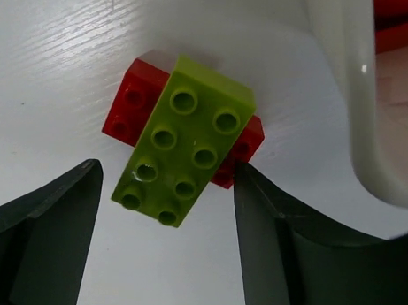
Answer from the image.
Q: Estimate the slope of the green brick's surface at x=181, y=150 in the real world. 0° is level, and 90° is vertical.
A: 3 degrees
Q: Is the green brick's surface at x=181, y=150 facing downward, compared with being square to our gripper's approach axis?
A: no
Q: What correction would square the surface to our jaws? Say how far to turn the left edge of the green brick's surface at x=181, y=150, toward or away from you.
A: turn it toward me by 7 degrees
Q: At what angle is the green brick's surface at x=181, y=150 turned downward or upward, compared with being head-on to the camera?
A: down by 28 degrees
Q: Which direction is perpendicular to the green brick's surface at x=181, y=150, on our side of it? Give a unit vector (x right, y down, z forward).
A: x=-0.06, y=0.48, z=-0.88
